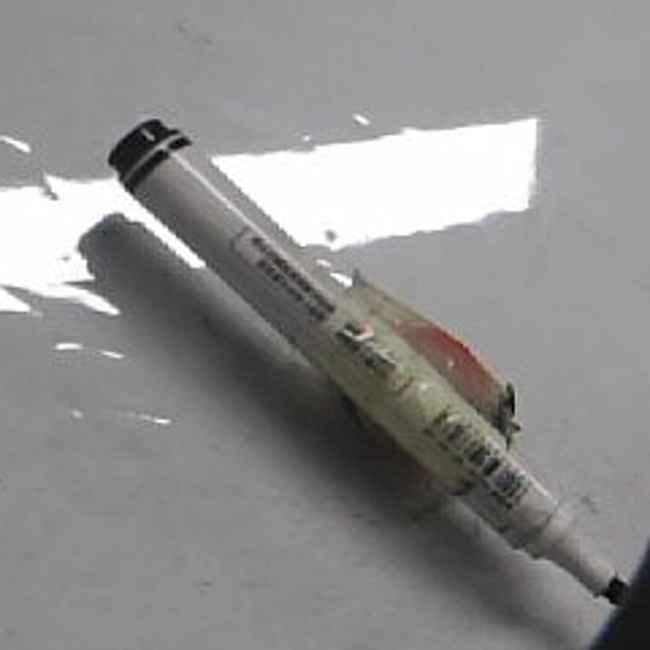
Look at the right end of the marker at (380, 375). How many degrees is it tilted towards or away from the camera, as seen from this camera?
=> 1 deg towards the camera
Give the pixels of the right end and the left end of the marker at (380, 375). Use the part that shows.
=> (618, 600) and (126, 136)
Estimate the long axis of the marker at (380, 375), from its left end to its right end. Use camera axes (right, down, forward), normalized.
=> x=0.71, y=0.70, z=-0.08
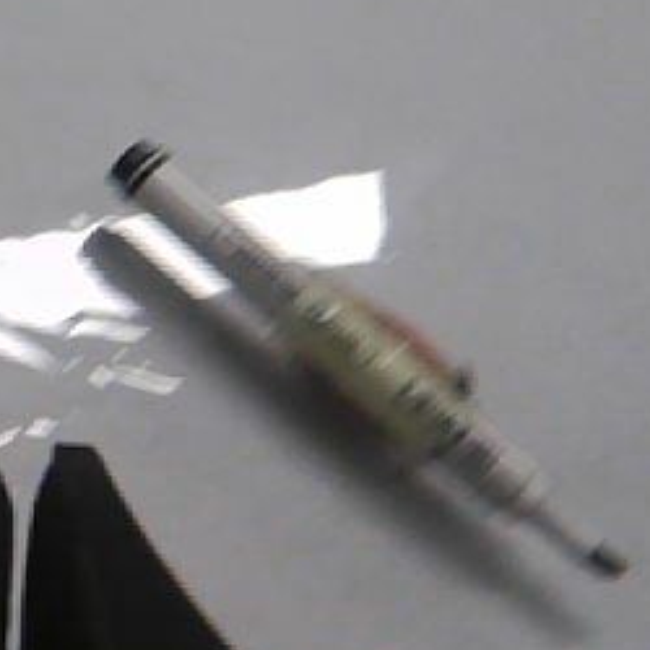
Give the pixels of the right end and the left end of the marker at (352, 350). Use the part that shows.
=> (620, 576) and (122, 154)
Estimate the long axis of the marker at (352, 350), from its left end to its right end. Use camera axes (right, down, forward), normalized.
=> x=0.76, y=0.65, z=-0.01
